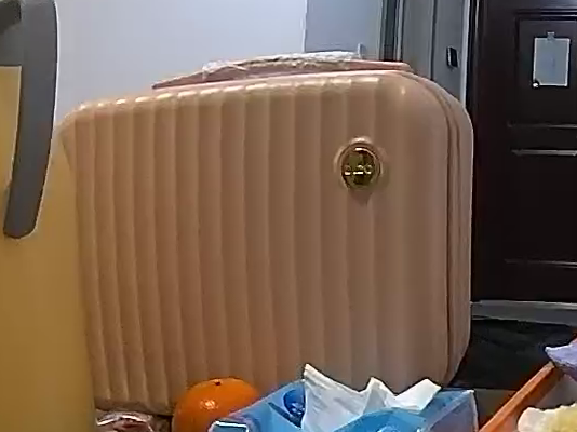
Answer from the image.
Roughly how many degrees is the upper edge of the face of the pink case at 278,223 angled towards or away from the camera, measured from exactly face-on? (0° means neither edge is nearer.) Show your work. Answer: Normal (right, down, forward): x=-0.39, y=0.07, z=-0.92
Result: Towards by 5 degrees.
